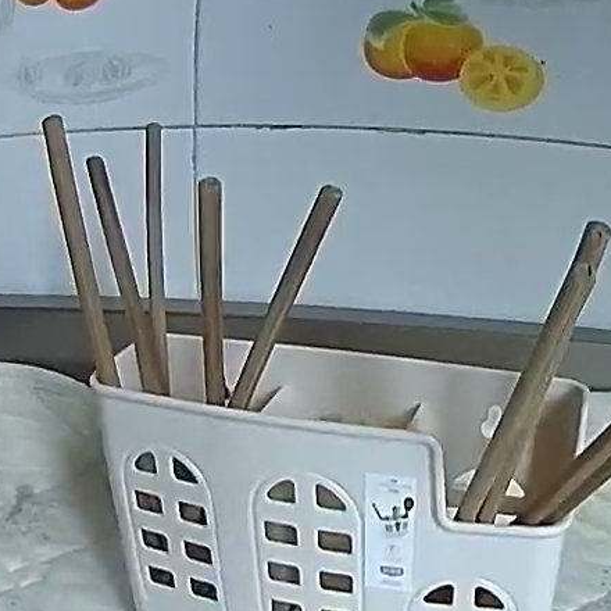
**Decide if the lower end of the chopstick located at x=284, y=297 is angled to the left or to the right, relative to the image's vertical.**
left

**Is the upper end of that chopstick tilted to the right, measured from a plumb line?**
yes

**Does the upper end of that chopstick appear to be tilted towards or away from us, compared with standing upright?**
towards

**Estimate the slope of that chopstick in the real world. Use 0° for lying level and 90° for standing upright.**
64 degrees

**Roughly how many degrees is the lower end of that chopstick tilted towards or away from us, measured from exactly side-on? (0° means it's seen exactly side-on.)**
33 degrees away

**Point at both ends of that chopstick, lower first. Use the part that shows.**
x=236, y=410 and x=334, y=185

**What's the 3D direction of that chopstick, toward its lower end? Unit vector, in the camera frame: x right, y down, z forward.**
[-0.35, 0.77, 0.53]

